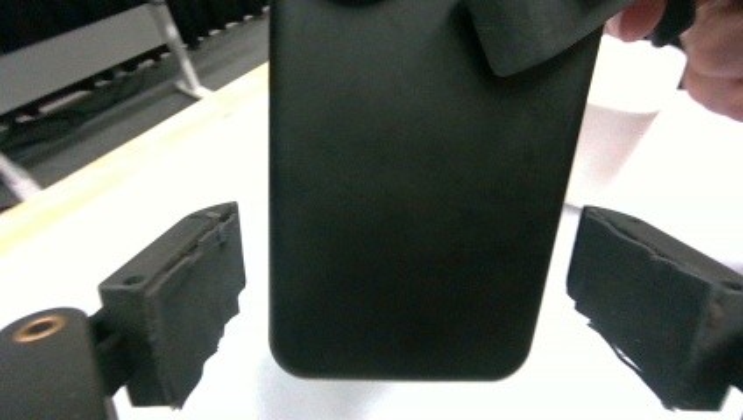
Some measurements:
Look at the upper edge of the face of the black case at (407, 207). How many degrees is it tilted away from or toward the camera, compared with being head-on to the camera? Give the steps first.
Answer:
Normal (right, down, forward): [0.02, 0.28, -0.96]
Result: Toward the camera by 16 deg
